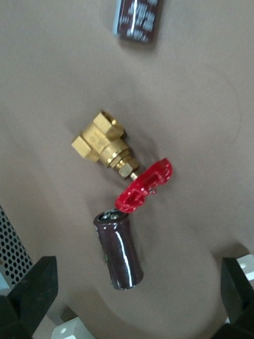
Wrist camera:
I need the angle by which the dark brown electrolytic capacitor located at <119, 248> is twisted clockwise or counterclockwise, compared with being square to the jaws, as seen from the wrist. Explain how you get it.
Ends: lower <128, 288>; upper <111, 210>
Axis, upper to lower (right, down, forward): [0.20, 0.97, 0.17]
Fingers: [0.11, -0.10, 0.99]
Result: Counterclockwise by 9°
